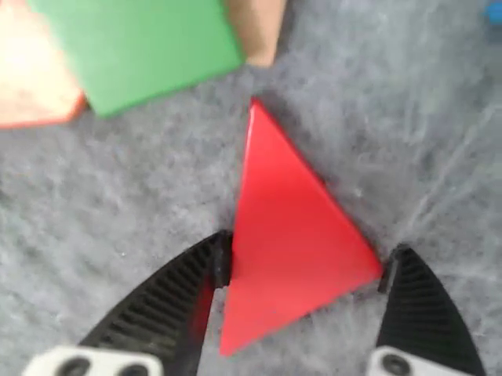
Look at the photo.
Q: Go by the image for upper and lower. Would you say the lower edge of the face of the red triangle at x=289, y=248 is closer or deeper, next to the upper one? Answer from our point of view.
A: Deeper
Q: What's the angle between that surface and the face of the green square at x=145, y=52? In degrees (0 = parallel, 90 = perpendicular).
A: 1 deg
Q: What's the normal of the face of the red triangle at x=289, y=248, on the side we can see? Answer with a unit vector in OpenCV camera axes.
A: x=-0.08, y=0.44, z=-0.89
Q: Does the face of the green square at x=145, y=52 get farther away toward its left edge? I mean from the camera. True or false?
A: True
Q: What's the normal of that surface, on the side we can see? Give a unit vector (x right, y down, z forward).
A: x=-0.07, y=0.46, z=-0.89
